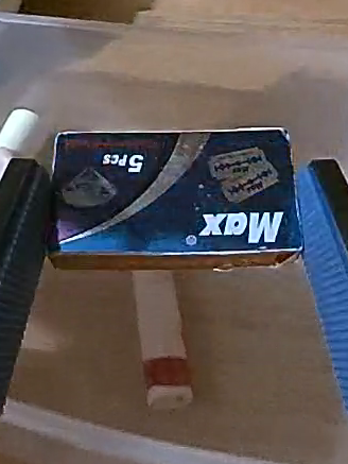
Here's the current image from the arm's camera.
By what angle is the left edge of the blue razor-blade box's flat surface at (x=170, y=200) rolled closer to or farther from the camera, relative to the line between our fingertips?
farther by 1 degree
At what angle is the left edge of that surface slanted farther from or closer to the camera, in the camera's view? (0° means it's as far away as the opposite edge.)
farther by 1 degree
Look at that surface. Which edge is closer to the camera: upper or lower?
lower
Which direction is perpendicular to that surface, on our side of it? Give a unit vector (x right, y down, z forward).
[0.00, -0.36, -0.93]
